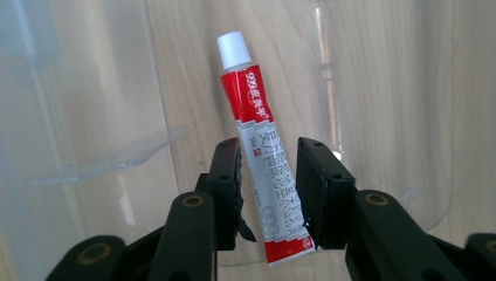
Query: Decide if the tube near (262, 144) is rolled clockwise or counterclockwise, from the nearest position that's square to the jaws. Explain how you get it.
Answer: Ends: upper (231, 32); lower (293, 260)
Axis, lower to upper (right, down, forward): (-0.27, -0.93, -0.25)
Fingers: (-0.01, -0.31, 0.95)
Result: counterclockwise
